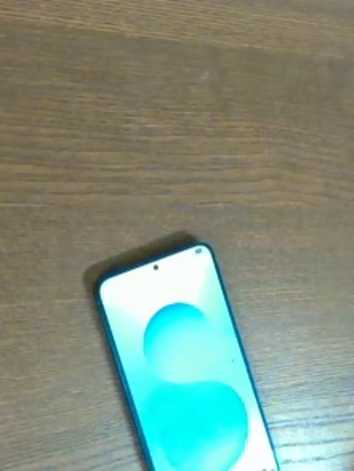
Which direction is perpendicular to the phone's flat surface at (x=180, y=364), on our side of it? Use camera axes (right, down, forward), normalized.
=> [0.38, -0.03, -0.92]
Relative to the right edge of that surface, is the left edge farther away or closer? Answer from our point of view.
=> closer
